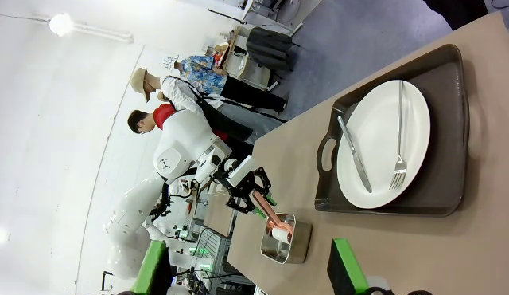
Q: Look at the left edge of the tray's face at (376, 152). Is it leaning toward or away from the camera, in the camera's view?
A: away from the camera
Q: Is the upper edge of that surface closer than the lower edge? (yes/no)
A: no
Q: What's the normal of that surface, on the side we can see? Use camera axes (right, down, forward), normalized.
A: x=-0.88, y=-0.31, z=-0.36
